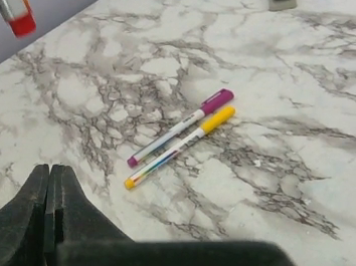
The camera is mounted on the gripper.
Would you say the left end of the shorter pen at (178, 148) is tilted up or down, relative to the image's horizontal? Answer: down
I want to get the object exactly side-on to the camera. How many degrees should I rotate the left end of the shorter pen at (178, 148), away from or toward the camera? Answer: turn it away from the camera by 21 degrees
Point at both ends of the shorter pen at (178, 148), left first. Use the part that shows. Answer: (124, 185) and (234, 108)
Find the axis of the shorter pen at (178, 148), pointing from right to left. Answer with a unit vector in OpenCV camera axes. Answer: x=-0.75, y=0.55, z=-0.37
